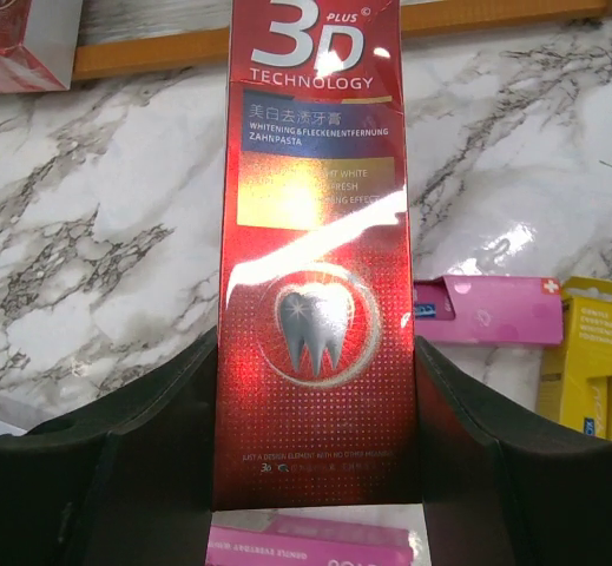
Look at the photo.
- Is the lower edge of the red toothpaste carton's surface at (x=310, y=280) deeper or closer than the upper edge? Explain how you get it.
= Normal (right, down, forward): x=0.03, y=-0.25, z=-0.97
Result: closer
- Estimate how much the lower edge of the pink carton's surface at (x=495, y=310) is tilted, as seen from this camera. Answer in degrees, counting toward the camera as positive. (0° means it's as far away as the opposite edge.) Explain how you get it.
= Normal (right, down, forward): x=-0.16, y=-0.19, z=-0.97
Result: 8
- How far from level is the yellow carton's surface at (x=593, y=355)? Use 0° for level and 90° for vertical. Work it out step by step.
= Normal (right, down, forward): x=-0.09, y=-0.20, z=-0.97
Up: x=-0.15, y=-0.24, z=-0.96
Result: 4 degrees
